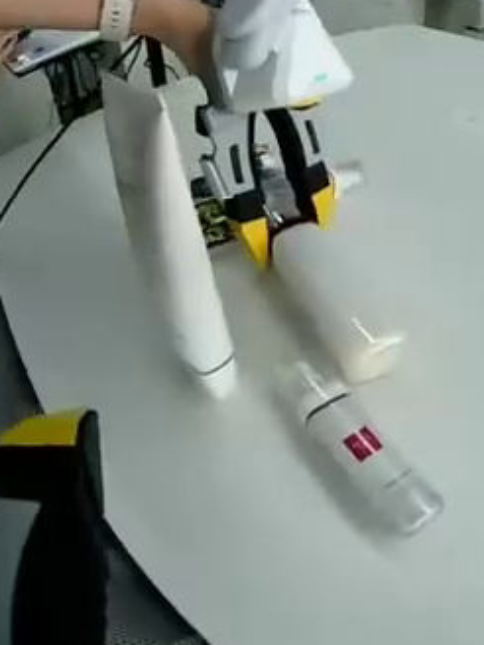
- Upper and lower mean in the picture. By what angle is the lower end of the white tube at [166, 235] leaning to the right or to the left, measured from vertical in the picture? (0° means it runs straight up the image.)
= right by 18°
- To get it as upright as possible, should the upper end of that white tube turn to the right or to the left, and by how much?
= turn it right by 1°
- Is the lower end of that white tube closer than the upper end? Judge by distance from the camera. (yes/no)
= no
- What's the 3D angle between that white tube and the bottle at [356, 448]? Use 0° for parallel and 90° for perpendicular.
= 86°
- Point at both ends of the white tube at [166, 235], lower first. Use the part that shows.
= [227, 393] and [122, 71]
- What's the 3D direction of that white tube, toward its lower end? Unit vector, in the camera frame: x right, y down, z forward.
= x=0.19, y=0.66, z=0.73
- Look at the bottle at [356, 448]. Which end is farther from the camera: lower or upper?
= upper
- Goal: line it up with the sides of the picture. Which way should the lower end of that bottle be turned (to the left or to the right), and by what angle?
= turn it left by 38°
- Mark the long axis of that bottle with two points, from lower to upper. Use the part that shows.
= [421, 526] and [294, 365]
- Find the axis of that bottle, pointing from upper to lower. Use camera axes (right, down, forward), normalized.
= x=0.41, y=0.67, z=-0.62
